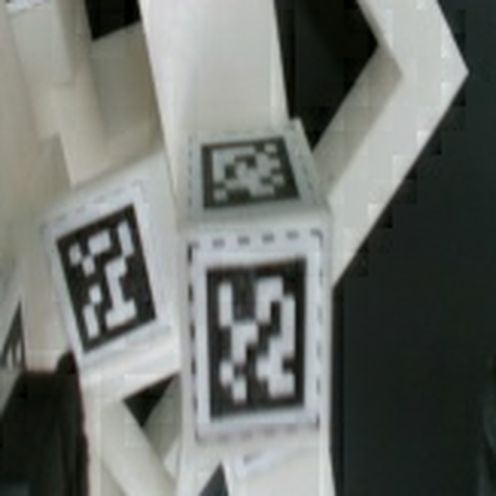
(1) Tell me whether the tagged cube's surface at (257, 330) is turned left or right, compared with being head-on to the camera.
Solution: Right.
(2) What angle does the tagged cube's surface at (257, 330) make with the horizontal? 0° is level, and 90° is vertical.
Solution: 5°.
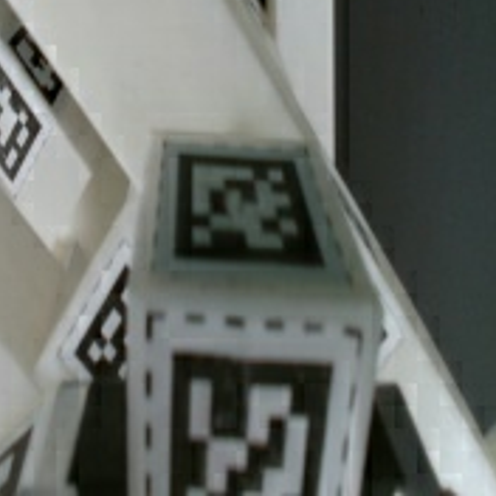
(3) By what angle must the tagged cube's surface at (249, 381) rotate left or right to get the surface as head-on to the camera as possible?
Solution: Turn it left by 7°.
